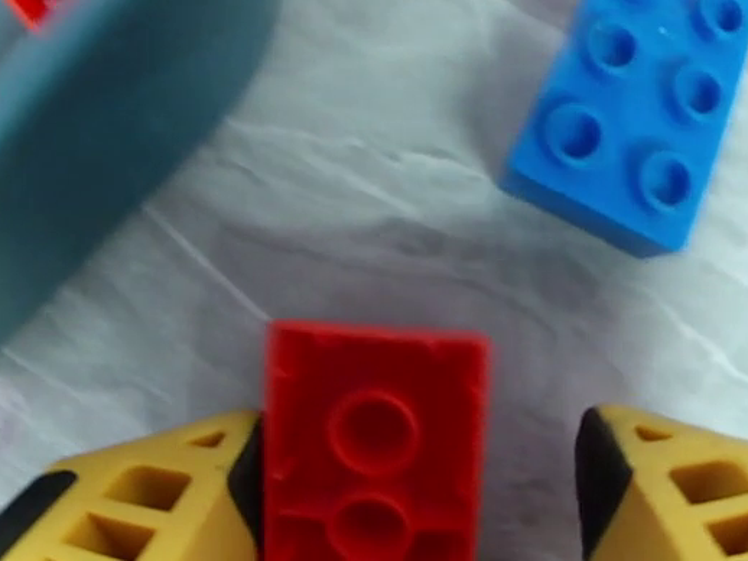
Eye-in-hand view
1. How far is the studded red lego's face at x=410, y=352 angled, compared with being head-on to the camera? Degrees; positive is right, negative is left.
-2
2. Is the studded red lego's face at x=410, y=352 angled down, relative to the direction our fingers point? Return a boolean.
False
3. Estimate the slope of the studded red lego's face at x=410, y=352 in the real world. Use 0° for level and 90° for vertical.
0°.
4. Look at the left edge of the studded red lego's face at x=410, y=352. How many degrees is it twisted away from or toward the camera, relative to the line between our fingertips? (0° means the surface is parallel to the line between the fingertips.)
0°.
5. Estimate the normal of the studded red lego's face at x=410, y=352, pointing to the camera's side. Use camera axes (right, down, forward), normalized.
(-0.09, -0.01, -1.00)
